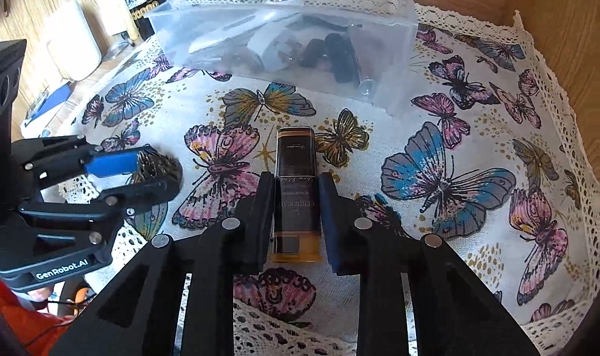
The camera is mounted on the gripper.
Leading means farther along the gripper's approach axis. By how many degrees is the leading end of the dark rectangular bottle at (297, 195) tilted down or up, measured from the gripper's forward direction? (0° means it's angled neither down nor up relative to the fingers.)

Up by 40°

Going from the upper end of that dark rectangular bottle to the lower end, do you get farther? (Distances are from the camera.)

No

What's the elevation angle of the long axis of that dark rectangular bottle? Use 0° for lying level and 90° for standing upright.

6°

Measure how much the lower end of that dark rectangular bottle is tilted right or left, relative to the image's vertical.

Right by 2°

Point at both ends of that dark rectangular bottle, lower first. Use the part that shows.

(298, 262) and (295, 127)

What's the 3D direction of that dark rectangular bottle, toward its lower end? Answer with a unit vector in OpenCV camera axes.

[0.03, 0.93, -0.36]

